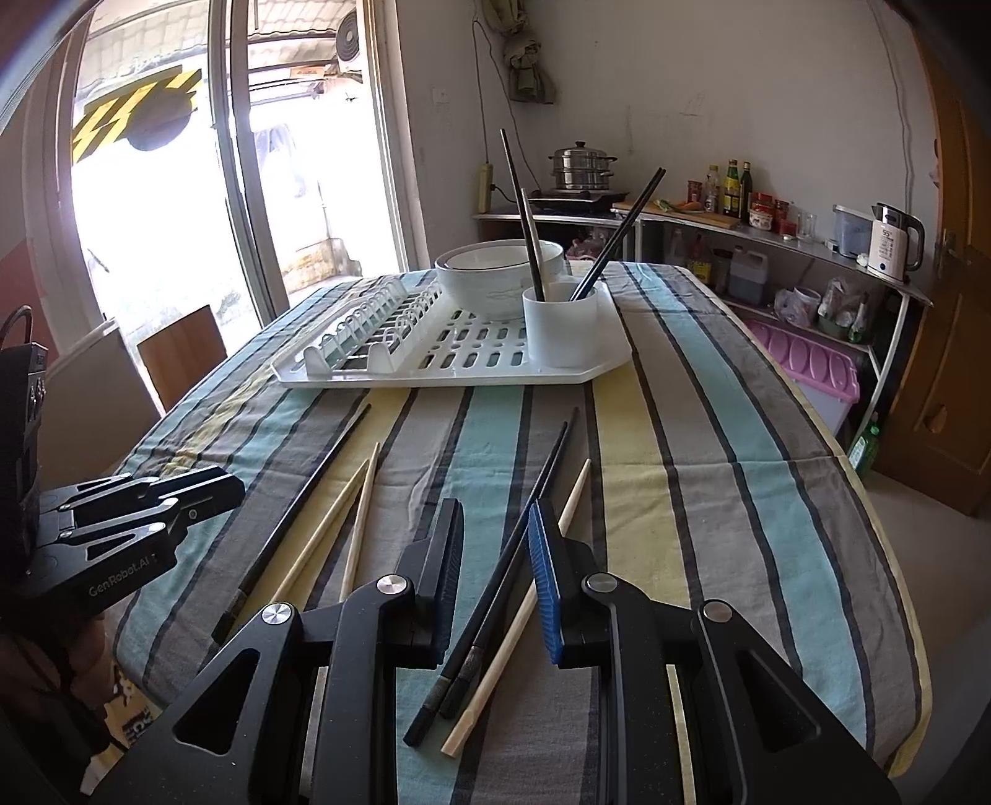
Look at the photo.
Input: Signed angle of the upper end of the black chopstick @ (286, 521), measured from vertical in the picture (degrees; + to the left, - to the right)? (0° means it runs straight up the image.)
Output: -33
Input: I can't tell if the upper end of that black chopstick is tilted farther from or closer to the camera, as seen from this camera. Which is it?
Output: farther
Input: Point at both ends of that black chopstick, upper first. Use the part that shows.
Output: (369, 403) and (216, 642)
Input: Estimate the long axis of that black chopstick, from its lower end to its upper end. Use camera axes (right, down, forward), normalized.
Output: x=0.19, y=-0.56, z=0.80
